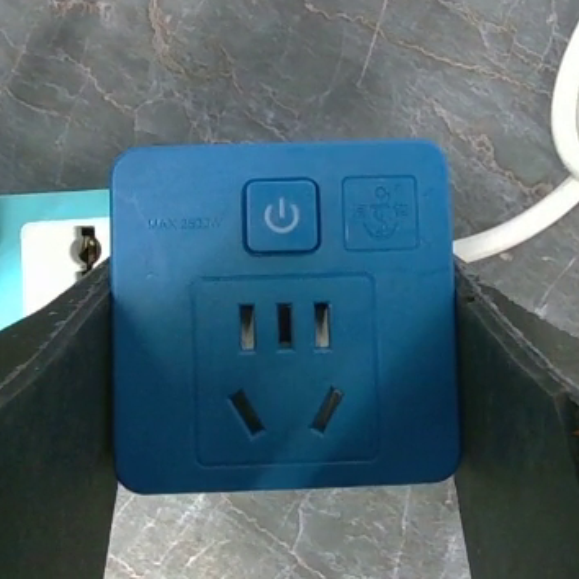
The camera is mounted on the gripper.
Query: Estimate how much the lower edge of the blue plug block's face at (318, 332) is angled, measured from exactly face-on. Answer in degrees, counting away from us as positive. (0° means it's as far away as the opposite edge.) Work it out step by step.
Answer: Normal (right, down, forward): [0.00, 0.05, -1.00]
Result: 6
